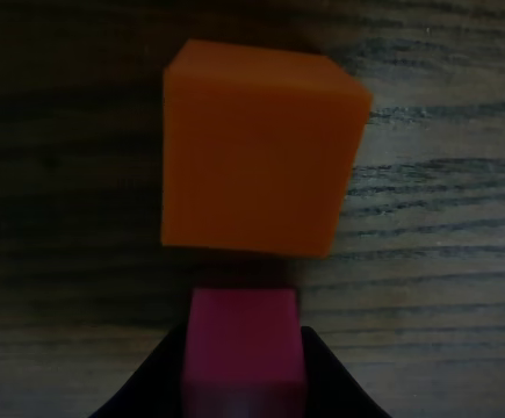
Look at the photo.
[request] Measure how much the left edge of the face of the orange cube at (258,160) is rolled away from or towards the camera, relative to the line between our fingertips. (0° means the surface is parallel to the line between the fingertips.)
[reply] towards by 6°
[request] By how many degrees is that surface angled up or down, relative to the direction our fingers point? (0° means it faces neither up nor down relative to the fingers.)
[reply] down by 7°
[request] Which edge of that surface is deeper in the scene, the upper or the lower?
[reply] lower
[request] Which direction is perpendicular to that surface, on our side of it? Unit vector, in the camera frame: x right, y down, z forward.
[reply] [0.07, 0.55, -0.83]
